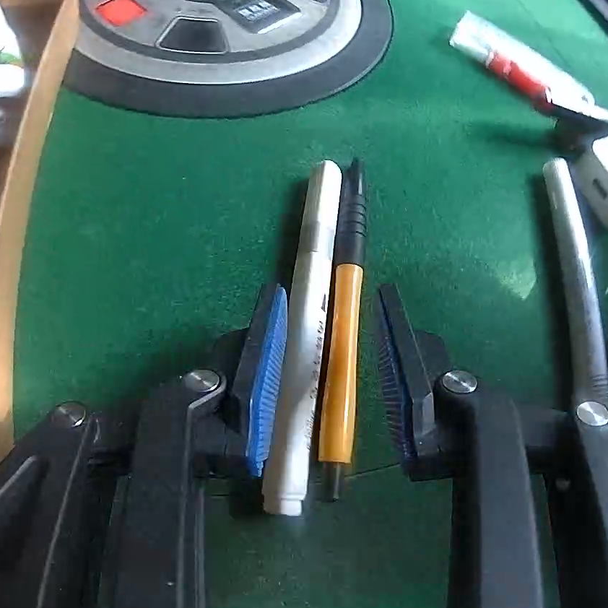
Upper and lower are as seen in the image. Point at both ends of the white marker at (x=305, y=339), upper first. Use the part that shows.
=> (x=326, y=160) and (x=284, y=515)
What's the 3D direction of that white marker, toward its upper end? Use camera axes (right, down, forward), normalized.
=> [0.12, -0.93, 0.36]
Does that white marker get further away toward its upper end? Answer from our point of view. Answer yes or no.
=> yes
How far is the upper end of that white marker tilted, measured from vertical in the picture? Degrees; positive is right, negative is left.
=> 7
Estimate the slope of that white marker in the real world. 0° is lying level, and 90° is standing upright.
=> 1°
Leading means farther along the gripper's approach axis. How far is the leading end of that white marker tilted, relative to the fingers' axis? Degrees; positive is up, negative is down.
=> 37
